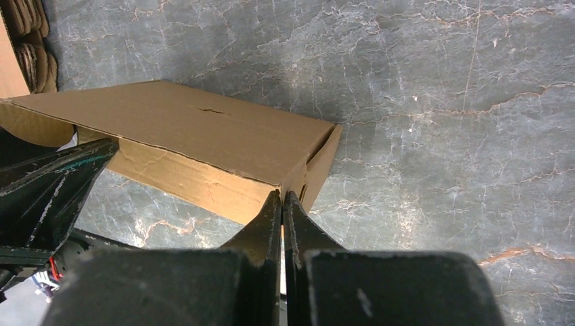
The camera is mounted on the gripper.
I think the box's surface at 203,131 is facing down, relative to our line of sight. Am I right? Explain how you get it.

Normal (right, down, forward): [0.14, -0.89, -0.43]
Result: No.

